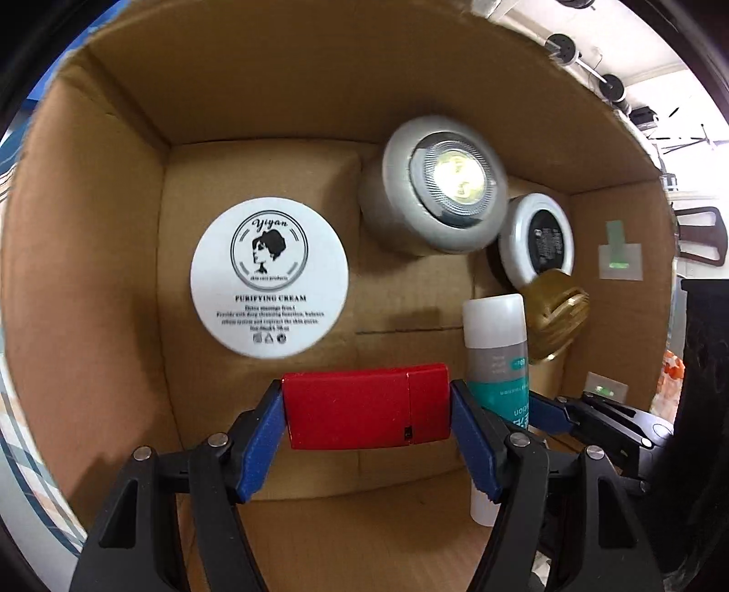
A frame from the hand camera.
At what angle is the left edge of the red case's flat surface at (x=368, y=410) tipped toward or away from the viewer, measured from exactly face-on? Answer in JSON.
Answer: {"direction": "none", "degrees": 0}
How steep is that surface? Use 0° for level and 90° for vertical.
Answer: 17°
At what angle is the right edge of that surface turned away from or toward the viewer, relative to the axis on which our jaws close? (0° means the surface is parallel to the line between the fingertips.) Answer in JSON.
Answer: {"direction": "toward", "degrees": 1}
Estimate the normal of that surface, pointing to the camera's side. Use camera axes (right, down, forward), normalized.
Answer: (-0.01, -0.06, -1.00)
